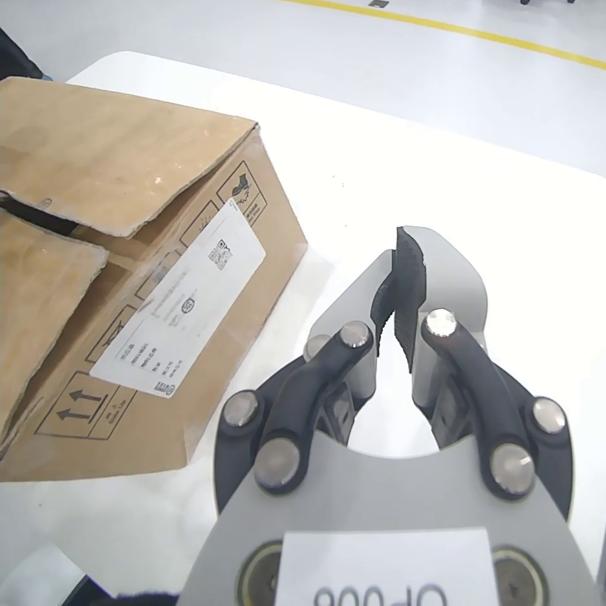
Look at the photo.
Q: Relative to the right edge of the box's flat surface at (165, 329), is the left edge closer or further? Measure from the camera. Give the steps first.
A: Normal (right, down, forward): [0.85, 0.35, -0.40]
Result: closer
